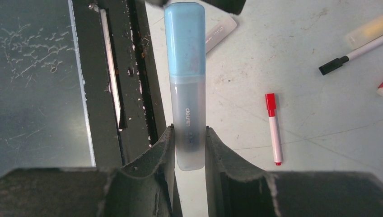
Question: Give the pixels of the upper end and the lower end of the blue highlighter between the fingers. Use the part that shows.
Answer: (187, 2) and (191, 170)

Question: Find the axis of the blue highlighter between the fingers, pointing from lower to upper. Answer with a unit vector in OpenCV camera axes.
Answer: [-0.02, -0.94, -0.34]

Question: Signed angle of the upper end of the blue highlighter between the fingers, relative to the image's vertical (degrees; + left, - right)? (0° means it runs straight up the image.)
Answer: 1

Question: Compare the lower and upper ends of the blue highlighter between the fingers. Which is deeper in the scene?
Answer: The lower end.

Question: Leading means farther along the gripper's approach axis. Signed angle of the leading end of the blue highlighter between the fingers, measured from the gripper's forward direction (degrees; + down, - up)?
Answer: -59

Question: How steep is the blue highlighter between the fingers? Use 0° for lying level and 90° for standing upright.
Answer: 21 deg.

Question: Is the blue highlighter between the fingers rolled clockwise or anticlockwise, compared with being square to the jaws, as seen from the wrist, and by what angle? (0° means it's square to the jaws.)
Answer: Anticlockwise by 1 deg.

